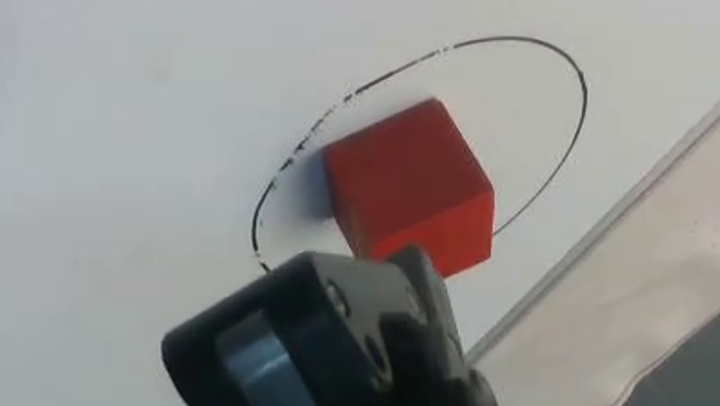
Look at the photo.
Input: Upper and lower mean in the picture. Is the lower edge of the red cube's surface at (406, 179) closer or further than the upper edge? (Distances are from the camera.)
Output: closer
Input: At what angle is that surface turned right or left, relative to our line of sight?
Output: left by 8 degrees
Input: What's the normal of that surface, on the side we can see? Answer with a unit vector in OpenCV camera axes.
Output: (-0.16, -0.53, -0.83)
